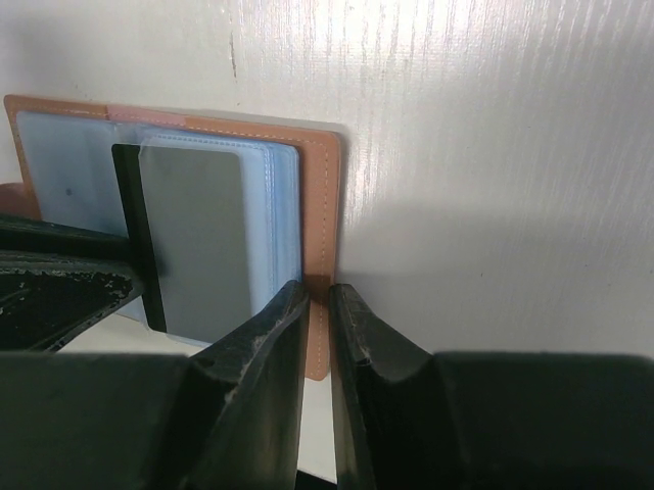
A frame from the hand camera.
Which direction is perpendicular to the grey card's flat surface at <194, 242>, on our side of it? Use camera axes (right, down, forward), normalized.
x=-0.32, y=0.40, z=-0.86
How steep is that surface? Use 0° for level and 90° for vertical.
3 deg.
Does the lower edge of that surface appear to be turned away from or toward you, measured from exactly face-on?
Away.
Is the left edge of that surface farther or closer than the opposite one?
Farther.
